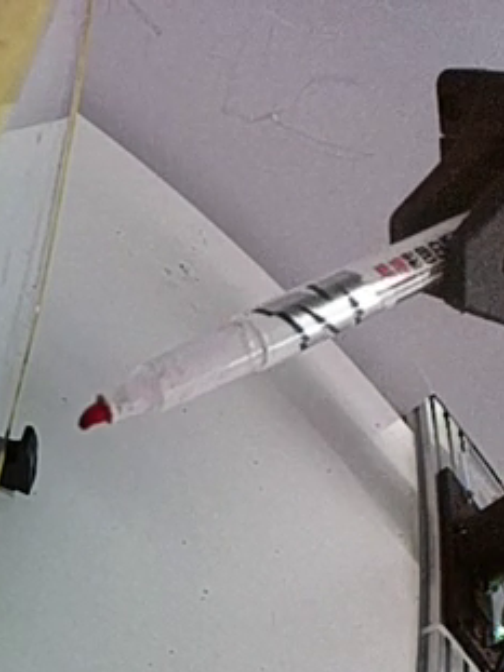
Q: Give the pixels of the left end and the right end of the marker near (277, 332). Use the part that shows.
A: (81, 427) and (473, 235)
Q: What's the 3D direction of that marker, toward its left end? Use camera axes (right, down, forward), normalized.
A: x=-0.77, y=0.37, z=-0.52
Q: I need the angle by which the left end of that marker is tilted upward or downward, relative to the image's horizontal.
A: downward by 26°
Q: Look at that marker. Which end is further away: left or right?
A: the right end
